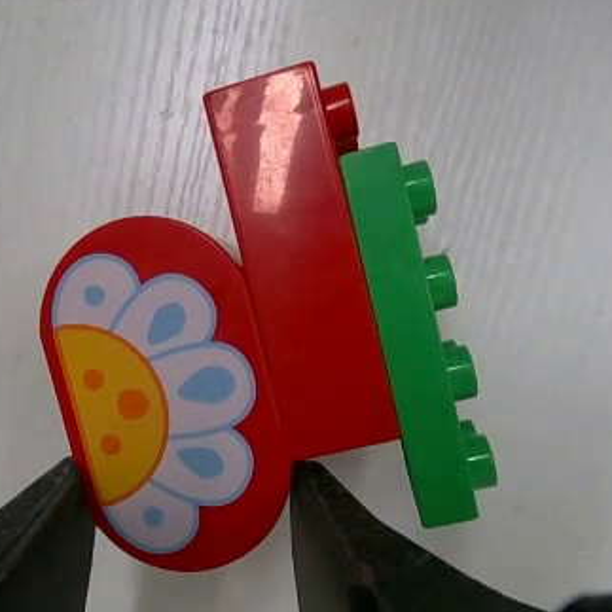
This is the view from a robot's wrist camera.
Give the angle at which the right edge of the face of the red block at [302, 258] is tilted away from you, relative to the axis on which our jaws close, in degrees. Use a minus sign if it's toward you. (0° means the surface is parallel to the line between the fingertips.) -11
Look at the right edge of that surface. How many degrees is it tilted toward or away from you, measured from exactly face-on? 5 degrees toward
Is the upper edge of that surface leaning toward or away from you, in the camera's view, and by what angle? 5 degrees away
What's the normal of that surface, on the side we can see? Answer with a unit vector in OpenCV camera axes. x=-0.08, y=-0.02, z=-1.00
